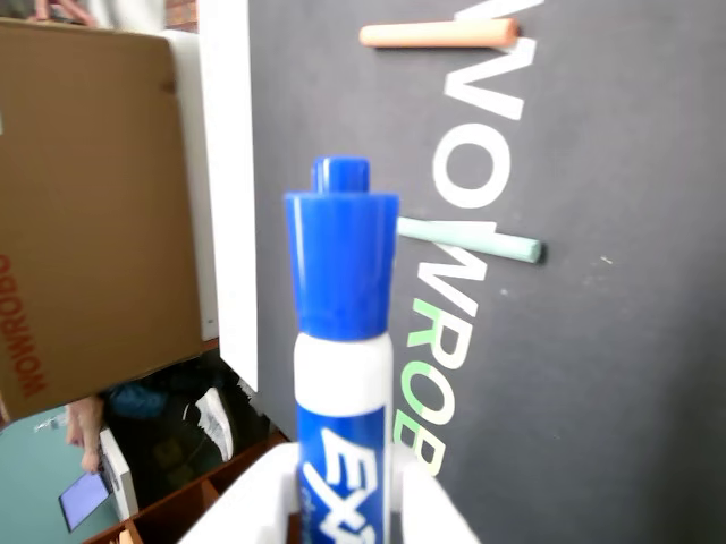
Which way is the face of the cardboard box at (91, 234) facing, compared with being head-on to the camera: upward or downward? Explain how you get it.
Normal (right, down, forward): [0.63, 0.36, -0.68]
Result: downward
